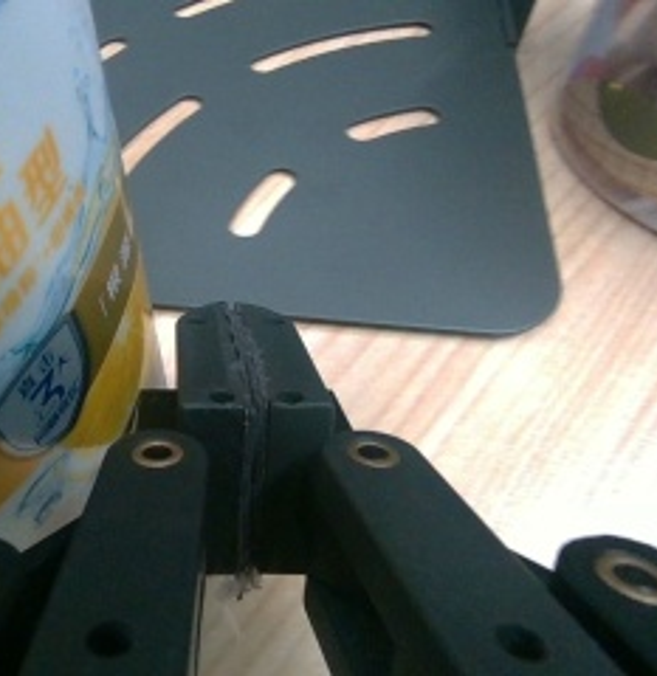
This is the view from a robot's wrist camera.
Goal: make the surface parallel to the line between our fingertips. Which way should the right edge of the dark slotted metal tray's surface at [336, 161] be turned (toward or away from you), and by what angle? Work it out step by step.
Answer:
Normal (right, down, forward): [0.09, -0.53, -0.84]
Line between the fingertips: [0.97, 0.00, 0.25]
Result: Turn it 7° away from me
